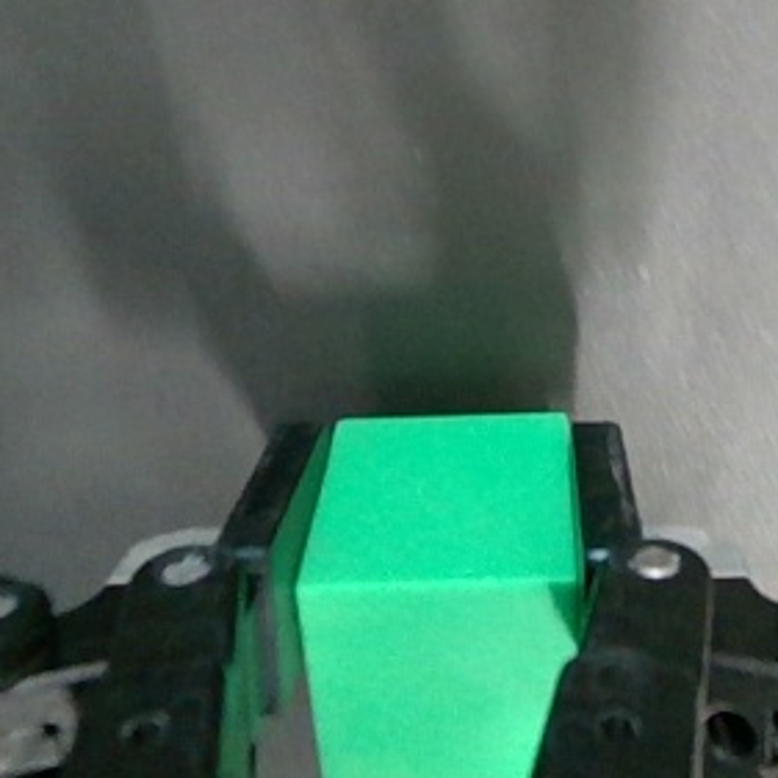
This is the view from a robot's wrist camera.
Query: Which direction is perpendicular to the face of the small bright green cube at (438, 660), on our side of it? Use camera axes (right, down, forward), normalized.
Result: x=-0.10, y=0.52, z=-0.85
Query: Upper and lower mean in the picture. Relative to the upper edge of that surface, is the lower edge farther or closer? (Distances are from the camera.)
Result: Farther
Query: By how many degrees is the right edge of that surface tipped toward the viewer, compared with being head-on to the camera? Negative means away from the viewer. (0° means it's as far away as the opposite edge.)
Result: 4
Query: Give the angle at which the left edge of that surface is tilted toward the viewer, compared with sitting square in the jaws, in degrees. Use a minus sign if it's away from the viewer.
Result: 0
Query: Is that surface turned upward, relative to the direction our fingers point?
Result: No
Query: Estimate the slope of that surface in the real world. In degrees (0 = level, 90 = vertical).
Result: 3°
